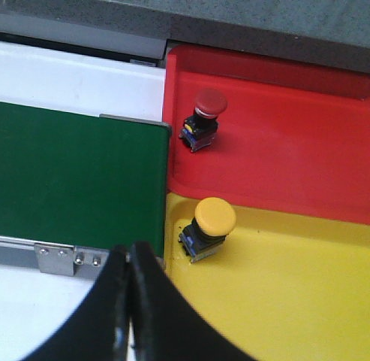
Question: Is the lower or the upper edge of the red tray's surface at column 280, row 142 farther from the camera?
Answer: upper

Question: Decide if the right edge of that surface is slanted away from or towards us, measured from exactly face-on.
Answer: away

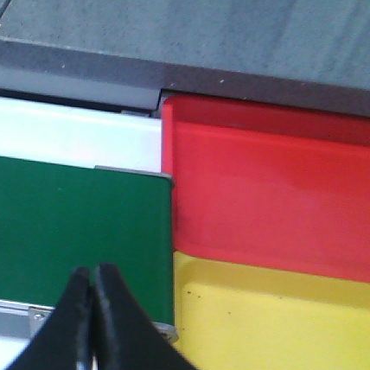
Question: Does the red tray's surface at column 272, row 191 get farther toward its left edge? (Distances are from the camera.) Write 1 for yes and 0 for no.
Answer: 0

